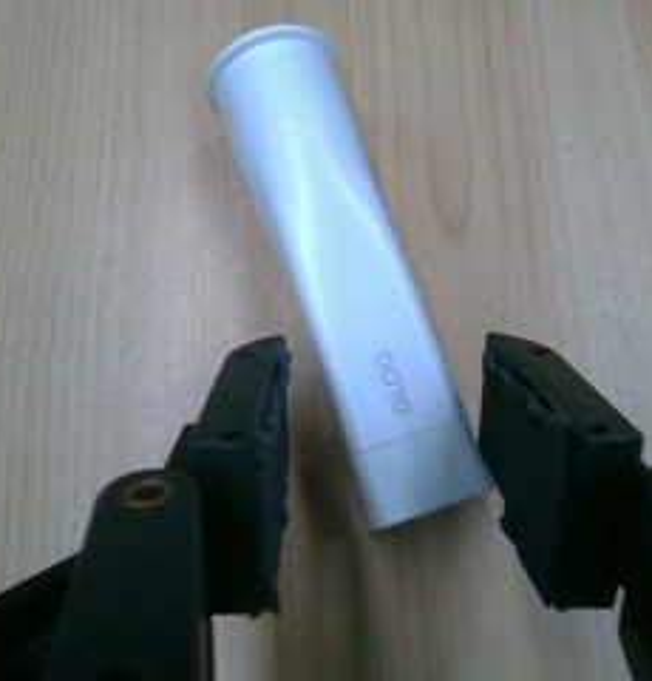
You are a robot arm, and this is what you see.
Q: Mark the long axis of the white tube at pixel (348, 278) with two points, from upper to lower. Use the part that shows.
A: (250, 33) and (439, 508)
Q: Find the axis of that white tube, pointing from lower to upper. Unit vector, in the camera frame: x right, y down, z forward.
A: [-0.34, -0.90, 0.26]
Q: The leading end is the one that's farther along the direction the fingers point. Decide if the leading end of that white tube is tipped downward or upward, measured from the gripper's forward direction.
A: Up.
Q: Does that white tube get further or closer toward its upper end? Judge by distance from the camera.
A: Further.
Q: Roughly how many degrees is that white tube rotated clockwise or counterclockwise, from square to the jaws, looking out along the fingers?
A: CCW by 24°.
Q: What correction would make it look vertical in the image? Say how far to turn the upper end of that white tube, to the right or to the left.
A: Turn it right by 22°.
